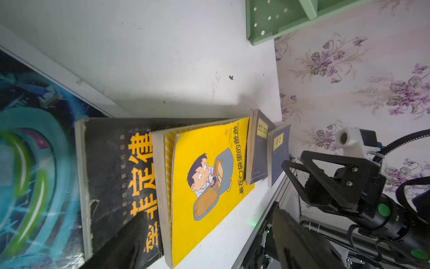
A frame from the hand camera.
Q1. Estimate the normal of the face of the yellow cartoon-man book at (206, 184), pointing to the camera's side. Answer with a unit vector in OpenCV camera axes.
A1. [0.80, 0.12, -0.59]

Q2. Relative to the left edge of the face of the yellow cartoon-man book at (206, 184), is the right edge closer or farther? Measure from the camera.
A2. farther

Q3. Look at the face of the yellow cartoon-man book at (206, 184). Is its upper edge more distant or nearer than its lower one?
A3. nearer

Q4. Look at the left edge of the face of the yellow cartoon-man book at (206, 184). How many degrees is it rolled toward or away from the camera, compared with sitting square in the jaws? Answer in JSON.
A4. {"direction": "toward", "degrees": 51}

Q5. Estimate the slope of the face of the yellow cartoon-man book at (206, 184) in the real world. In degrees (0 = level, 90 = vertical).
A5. 9 degrees

